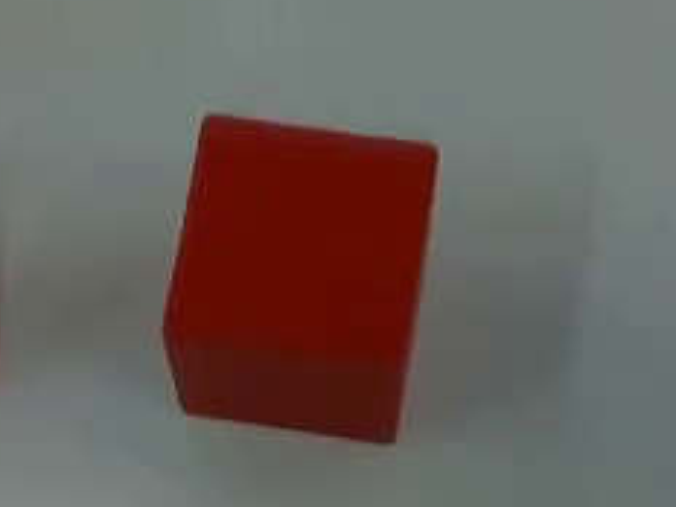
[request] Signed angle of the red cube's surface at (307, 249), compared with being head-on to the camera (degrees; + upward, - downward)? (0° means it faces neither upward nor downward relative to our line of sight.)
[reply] 26
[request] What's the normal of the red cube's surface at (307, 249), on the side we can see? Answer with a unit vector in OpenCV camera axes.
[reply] (-0.01, -0.44, -0.90)
